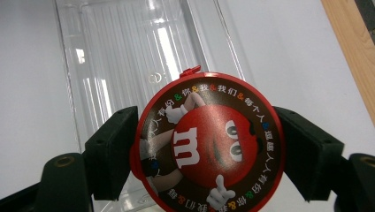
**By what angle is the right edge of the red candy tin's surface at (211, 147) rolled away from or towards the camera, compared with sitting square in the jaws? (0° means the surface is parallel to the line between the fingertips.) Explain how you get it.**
Normal (right, down, forward): [-0.02, -0.08, -1.00]
Line between the fingertips: [1.00, 0.01, 0.01]
Result: towards by 2 deg

